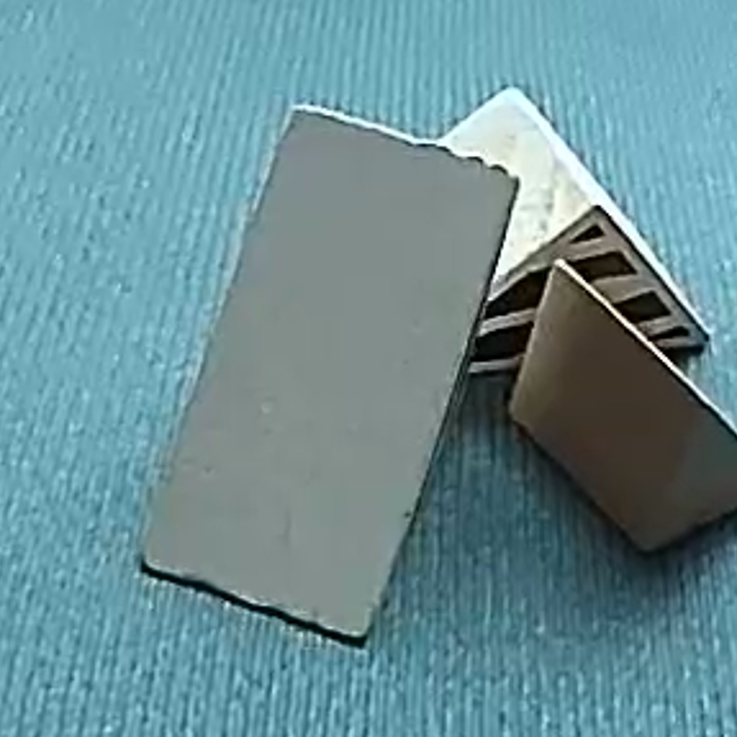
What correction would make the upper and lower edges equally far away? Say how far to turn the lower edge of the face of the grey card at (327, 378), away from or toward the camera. turn it 5° away from the camera
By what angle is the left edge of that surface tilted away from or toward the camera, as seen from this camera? 4° away from the camera
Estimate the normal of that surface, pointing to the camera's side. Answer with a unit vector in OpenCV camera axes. x=-0.05, y=-0.09, z=-0.99
